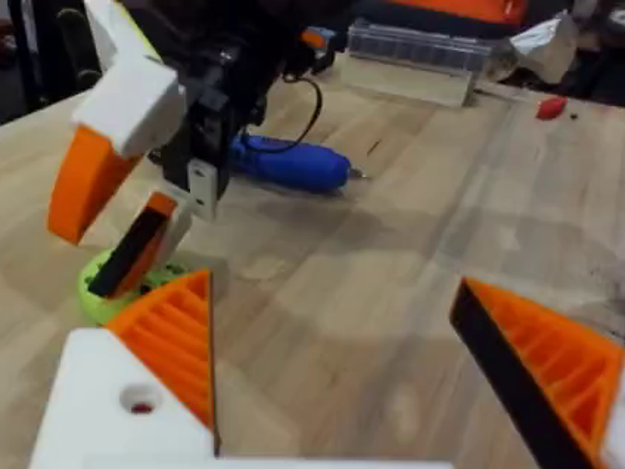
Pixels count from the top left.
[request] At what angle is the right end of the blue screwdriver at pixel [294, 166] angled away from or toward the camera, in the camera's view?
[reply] 13 degrees toward the camera
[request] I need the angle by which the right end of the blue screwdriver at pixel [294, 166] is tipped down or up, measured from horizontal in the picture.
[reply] 11 degrees down
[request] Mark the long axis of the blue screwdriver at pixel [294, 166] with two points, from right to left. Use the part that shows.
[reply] [361, 179] and [230, 153]
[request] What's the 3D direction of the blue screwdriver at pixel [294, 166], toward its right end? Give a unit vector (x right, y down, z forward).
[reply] (0.96, 0.24, -0.16)
